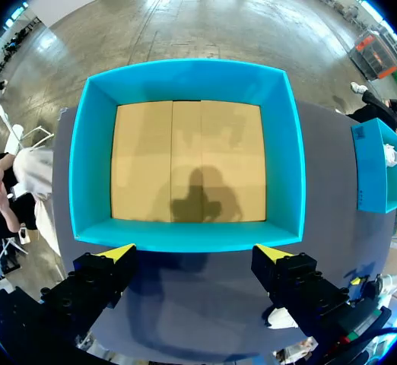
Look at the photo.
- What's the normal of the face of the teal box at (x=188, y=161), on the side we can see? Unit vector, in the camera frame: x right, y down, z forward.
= [0.02, -0.02, -1.00]
